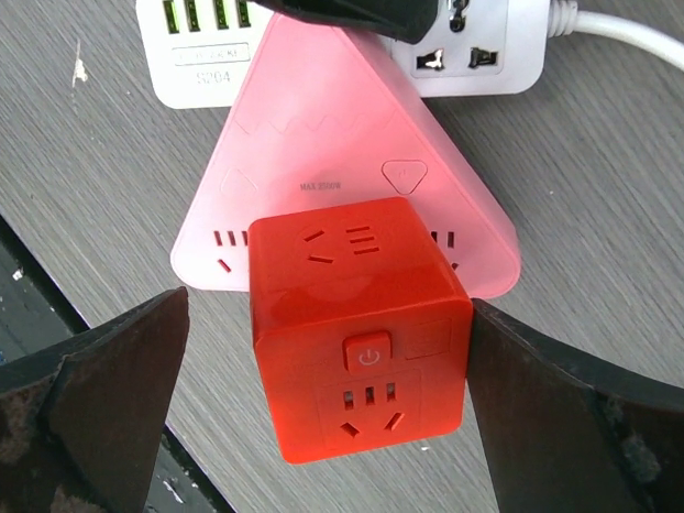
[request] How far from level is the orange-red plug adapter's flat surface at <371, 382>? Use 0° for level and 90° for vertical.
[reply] 24°
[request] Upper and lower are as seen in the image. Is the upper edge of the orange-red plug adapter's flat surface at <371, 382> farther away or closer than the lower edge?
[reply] closer
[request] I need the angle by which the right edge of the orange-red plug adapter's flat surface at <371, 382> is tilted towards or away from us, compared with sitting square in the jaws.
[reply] 8° away from us
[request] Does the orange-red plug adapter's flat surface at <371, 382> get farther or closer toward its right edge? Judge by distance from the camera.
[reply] farther
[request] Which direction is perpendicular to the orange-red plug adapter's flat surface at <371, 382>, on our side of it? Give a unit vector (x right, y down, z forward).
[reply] (0.16, 0.44, -0.89)
